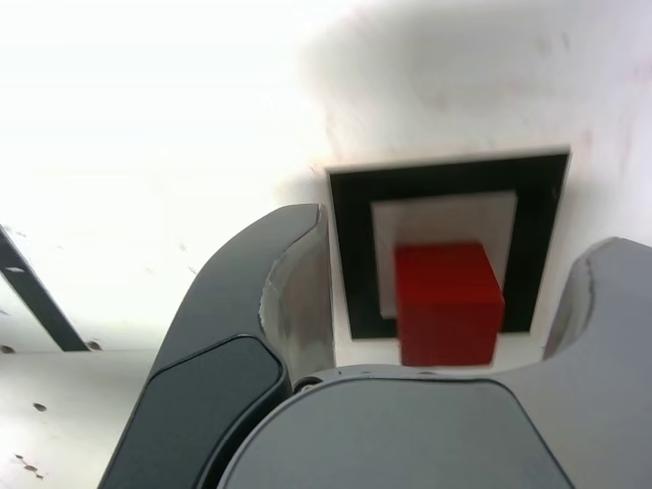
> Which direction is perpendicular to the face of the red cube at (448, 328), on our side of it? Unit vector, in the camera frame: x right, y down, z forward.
(-0.11, 0.52, -0.85)
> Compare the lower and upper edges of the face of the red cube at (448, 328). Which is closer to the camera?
The upper edge
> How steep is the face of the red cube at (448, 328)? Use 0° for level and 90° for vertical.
4 deg
